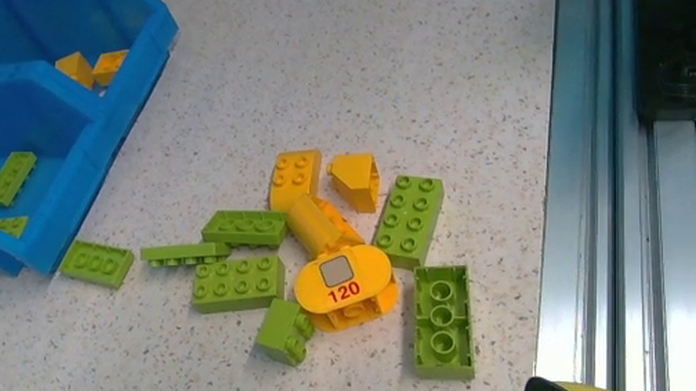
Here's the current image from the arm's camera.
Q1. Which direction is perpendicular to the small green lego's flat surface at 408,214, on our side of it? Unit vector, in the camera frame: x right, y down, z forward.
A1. [-0.21, -0.58, -0.79]

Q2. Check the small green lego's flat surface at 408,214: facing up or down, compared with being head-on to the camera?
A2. up

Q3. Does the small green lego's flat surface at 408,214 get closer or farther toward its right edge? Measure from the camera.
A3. closer

